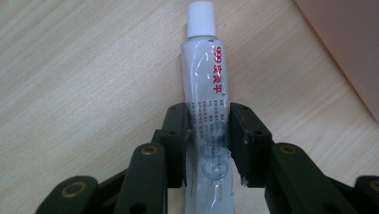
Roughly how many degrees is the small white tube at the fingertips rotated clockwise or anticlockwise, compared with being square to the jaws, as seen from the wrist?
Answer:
3° anticlockwise.
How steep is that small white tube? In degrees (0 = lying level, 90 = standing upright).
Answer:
1°.
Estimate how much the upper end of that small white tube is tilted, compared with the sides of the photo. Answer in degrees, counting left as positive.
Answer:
3
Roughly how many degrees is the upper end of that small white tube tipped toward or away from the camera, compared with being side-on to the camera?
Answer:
8° toward the camera.
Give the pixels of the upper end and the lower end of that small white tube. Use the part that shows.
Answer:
(202, 1) and (212, 213)
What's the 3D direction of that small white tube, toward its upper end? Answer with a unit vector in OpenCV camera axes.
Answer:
x=-0.06, y=-0.99, z=-0.10
